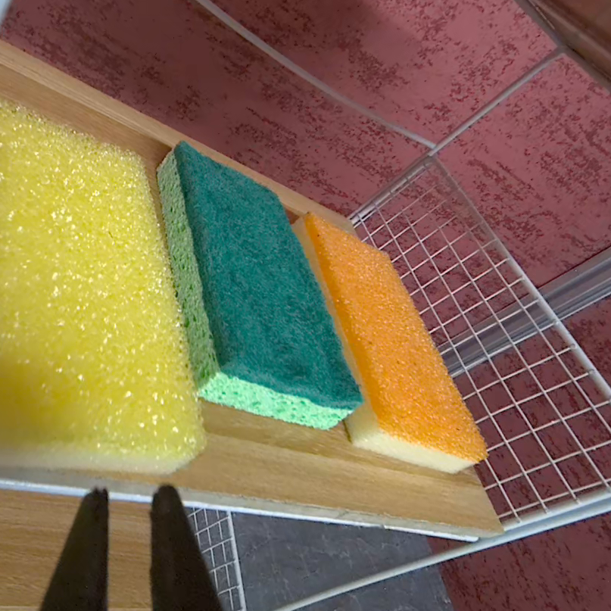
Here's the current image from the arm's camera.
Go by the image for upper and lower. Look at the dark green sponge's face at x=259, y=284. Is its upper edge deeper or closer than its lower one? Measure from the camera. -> deeper
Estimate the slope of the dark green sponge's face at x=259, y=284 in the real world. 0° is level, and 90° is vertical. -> 1 degree
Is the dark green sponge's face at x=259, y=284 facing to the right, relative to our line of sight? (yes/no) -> yes
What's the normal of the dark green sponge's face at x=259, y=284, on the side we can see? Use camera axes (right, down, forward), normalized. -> [0.71, -0.54, -0.45]
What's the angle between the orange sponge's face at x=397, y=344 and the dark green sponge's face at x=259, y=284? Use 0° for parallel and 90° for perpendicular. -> 1 degree
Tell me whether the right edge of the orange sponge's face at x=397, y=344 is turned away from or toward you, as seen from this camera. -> away from me
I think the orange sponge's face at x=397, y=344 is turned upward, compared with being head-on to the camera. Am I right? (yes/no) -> yes
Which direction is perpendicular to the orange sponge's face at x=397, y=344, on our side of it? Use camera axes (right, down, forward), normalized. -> [0.71, -0.53, -0.46]
